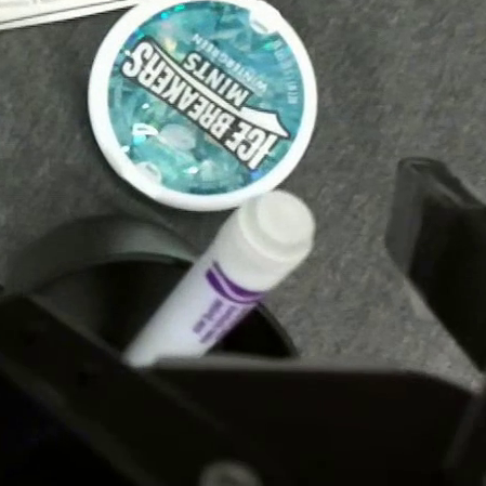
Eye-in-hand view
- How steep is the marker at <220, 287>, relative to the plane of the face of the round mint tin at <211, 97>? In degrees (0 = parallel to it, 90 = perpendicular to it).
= 45°
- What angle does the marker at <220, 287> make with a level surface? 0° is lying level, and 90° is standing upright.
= 46°
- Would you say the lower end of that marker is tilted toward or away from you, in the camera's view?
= away
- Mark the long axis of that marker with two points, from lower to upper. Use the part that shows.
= <137, 373> and <302, 201>
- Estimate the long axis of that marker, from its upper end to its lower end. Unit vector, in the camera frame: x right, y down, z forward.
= [-0.47, 0.51, 0.72]
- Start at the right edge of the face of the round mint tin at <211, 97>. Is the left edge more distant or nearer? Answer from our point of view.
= nearer
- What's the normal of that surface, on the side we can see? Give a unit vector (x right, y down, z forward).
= [0.21, 0.17, -0.96]
